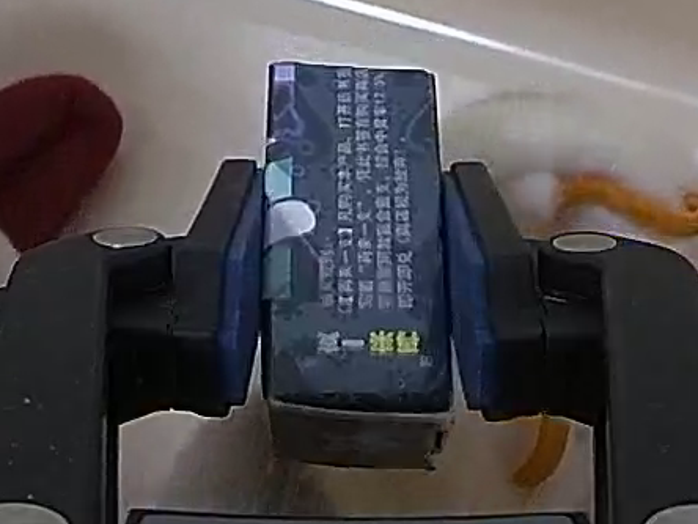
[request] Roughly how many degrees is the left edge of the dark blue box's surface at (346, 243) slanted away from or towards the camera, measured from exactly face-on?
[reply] towards by 4 deg
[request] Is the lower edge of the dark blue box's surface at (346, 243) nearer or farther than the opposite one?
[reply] nearer
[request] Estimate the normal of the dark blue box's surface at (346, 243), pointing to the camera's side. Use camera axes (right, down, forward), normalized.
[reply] x=0.06, y=-0.46, z=-0.88
